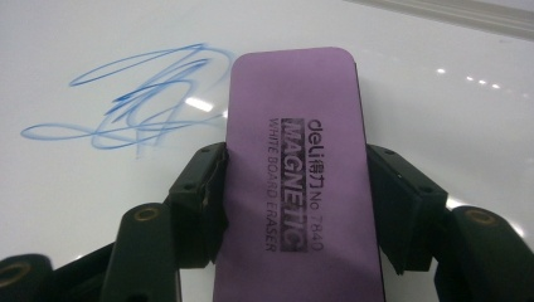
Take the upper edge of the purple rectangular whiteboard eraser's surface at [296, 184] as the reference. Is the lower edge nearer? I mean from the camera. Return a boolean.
True
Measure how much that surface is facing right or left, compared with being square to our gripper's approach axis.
Left by 8 degrees
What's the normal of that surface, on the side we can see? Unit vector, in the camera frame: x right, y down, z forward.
x=-0.11, y=-0.30, z=-0.95
